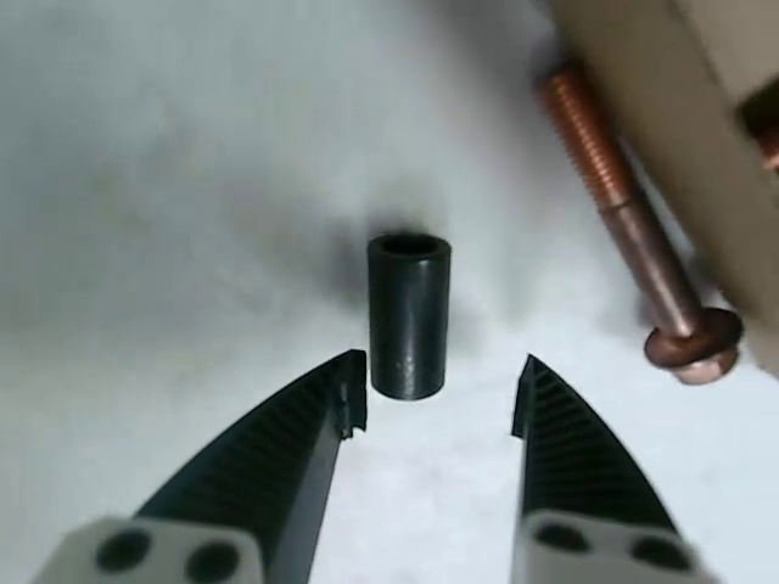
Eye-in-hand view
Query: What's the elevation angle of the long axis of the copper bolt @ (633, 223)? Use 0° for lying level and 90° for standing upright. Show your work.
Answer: Ends: lower (714, 380); upper (555, 72)
Axis, upper to lower (right, down, forward): [0.54, 0.80, 0.24]
Up: [-0.03, 0.40, -0.92]
Result: 5 degrees
